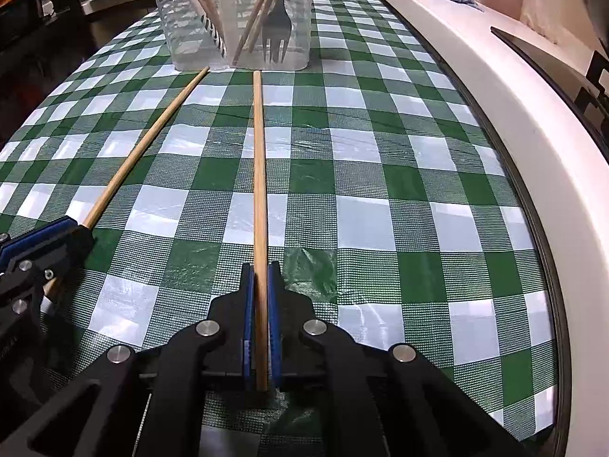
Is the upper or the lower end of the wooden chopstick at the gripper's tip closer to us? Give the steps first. Ends: lower (262, 391); upper (258, 70)
Axis, upper to lower (right, down, forward): x=0.10, y=0.83, z=-0.55
Result: The lower end
